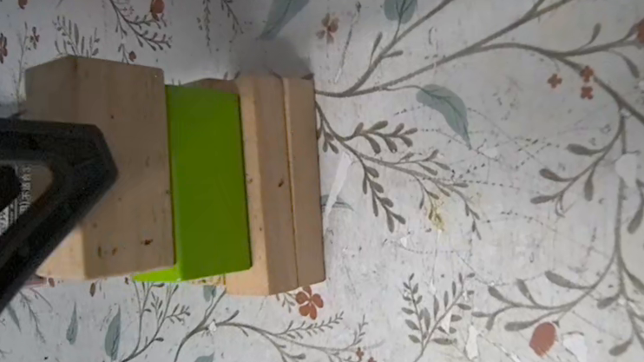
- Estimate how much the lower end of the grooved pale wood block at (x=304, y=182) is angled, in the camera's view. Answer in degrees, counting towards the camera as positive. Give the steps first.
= Ends: lower (x=311, y=285); upper (x=298, y=78)
Axis, upper to lower (right, down, forward): (0.06, 1.00, -0.03)
Result: 1
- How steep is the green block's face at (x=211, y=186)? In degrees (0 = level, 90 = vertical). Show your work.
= Normal (right, down, forward): (0.66, -0.06, -0.75)
Up: (-0.69, 0.02, -0.72)
Result: 86 deg
